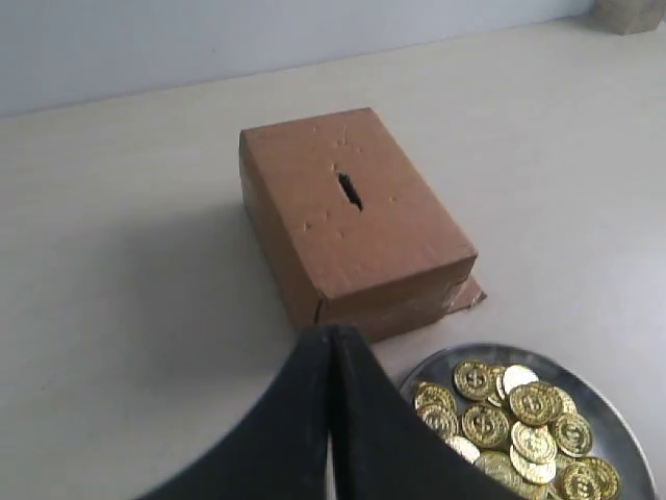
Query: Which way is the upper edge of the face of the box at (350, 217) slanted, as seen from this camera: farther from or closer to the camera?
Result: Farther.
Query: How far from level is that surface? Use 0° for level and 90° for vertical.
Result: 0°.
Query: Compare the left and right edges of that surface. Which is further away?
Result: Right.
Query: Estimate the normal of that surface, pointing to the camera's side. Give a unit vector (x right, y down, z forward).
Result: [0.09, -0.61, -0.79]
